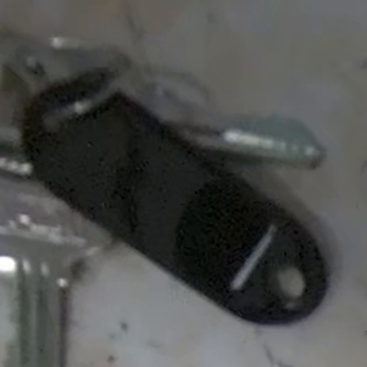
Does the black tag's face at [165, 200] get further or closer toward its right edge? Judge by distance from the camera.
Closer.
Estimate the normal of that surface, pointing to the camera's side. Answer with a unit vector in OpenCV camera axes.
(-0.51, -0.23, -0.83)
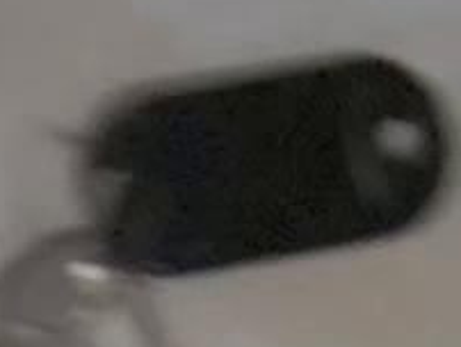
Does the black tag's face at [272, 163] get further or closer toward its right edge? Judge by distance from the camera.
Further.
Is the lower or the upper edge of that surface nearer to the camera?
Lower.
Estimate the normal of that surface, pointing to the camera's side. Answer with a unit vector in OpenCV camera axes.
(0.65, -0.20, -0.74)
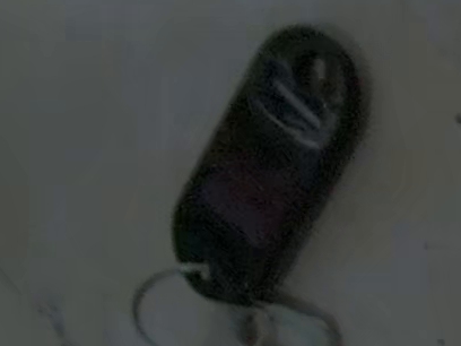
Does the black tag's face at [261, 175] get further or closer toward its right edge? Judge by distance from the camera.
Closer.
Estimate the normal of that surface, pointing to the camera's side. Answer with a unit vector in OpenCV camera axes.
(-0.76, -0.21, -0.62)
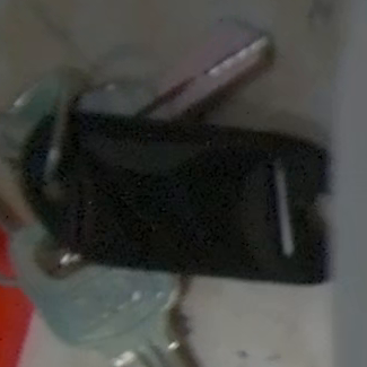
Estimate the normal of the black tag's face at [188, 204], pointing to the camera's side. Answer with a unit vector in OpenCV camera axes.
(-0.62, 0.07, -0.78)
